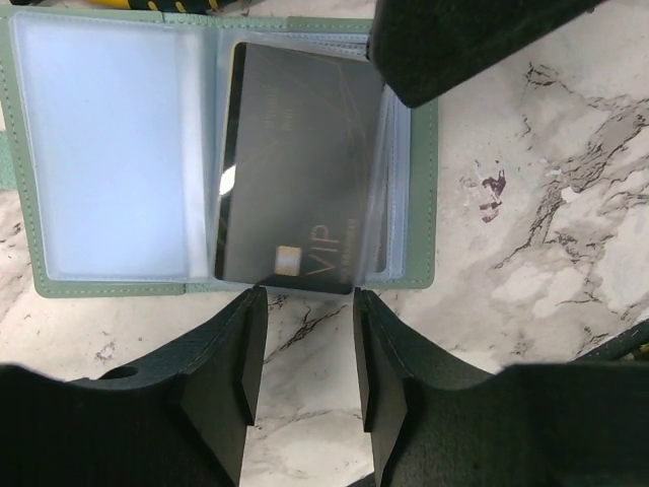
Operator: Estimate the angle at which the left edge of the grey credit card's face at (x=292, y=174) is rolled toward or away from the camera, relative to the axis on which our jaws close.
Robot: toward the camera by 5°
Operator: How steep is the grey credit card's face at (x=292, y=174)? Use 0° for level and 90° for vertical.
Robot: 1°
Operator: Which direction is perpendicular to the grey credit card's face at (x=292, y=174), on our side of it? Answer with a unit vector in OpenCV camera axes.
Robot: x=0.07, y=0.17, z=-0.98
